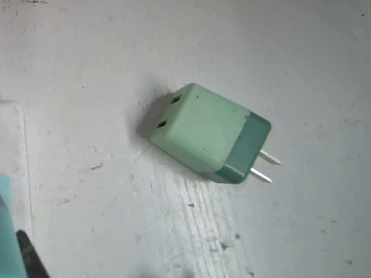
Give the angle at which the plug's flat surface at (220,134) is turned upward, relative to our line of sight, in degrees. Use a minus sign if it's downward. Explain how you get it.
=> Normal (right, down, forward): (0.41, -0.13, -0.90)
Result: 10
